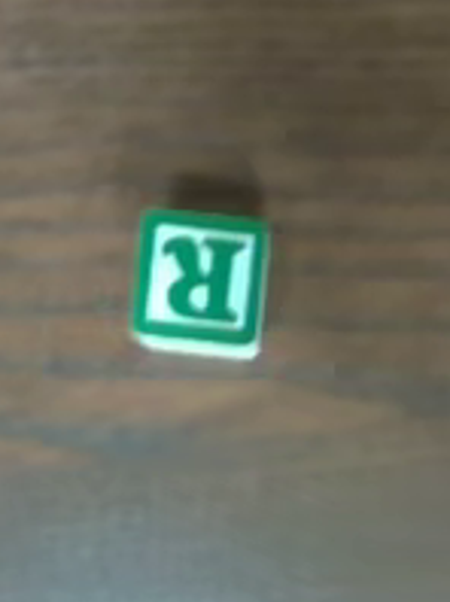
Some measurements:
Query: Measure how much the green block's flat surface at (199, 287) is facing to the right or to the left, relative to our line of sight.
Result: left by 3°
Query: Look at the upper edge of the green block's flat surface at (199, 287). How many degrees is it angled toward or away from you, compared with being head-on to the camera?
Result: away by 9°
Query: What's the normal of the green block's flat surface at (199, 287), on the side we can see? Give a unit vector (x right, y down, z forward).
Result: [-0.03, -0.14, -0.99]
